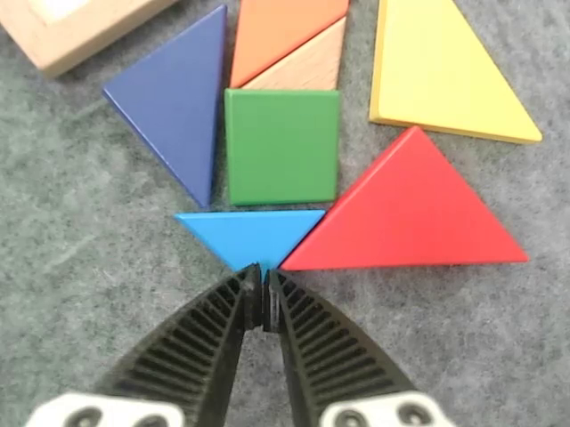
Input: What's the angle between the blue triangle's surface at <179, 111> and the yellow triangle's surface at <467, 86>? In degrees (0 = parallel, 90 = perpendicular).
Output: 3 deg
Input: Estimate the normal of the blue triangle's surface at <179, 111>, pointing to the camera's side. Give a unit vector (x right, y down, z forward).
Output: [0.20, -0.03, -0.98]
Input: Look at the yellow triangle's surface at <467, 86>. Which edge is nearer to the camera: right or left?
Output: Left
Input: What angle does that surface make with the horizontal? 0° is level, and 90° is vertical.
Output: 2 deg
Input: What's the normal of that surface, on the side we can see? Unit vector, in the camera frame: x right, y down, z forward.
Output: [0.24, -0.07, -0.97]
